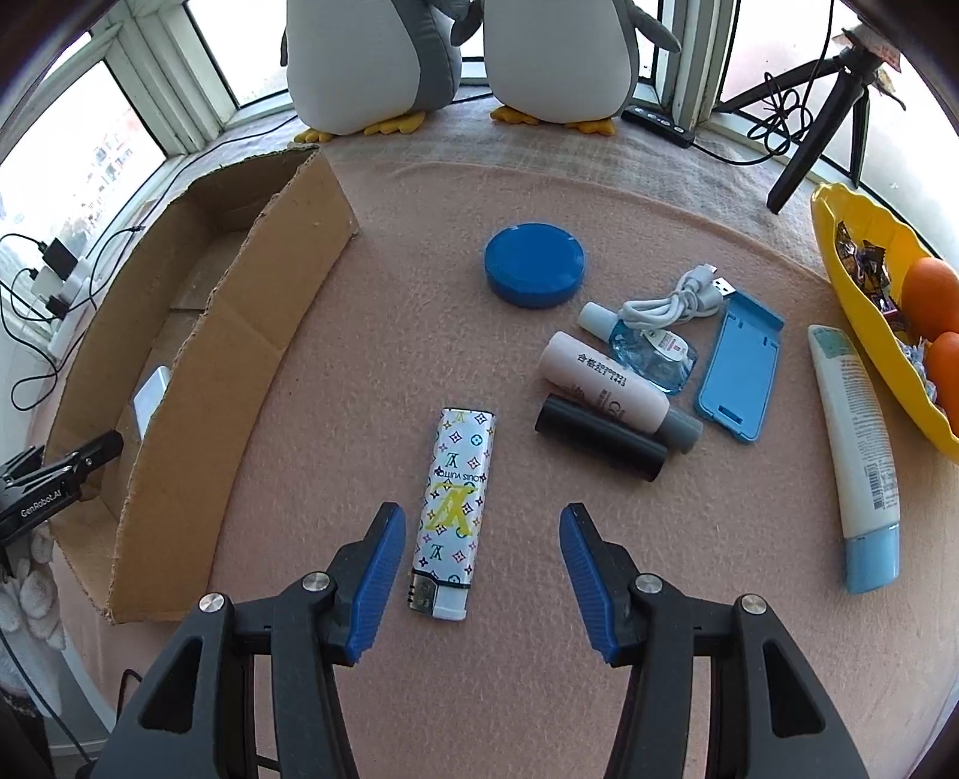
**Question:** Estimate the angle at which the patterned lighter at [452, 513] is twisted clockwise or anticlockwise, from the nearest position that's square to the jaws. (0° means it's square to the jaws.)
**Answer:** 9° clockwise

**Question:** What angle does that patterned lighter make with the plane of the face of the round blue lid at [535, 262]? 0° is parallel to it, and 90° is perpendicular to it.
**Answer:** 0°

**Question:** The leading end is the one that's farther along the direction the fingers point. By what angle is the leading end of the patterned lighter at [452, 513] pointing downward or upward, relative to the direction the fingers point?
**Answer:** 58° upward

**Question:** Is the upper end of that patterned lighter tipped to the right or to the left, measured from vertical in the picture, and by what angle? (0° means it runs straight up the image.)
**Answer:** 9° to the right

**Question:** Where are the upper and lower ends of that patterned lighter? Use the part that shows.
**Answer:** [468, 408] and [436, 618]

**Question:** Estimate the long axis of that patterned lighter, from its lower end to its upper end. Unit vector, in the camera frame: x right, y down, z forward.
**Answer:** x=0.14, y=-0.92, z=0.36

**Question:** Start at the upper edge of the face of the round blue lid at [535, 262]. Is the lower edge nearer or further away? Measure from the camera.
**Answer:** nearer

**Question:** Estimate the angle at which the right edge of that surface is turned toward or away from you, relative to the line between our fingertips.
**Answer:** 6° toward me

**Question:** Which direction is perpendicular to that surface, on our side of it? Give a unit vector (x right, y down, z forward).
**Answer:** x=-0.10, y=-0.37, z=-0.92

